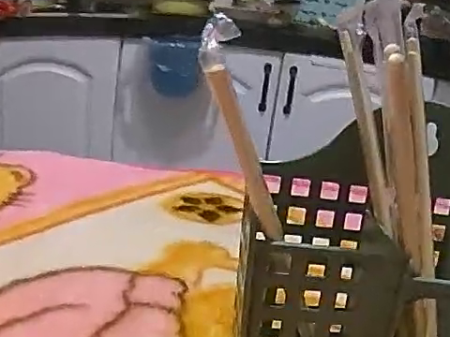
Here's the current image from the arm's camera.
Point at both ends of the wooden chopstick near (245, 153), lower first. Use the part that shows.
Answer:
(275, 242) and (216, 64)
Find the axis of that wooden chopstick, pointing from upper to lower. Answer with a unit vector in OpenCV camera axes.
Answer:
x=0.30, y=0.80, z=0.52
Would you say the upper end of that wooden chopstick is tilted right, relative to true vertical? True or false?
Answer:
false
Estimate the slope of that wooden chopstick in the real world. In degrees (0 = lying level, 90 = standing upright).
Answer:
61°
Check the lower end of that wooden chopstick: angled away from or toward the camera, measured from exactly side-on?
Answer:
away
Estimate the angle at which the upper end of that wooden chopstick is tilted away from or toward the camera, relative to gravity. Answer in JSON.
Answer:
{"direction": "toward", "degrees": 20}
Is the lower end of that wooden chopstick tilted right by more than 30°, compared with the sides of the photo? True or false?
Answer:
false
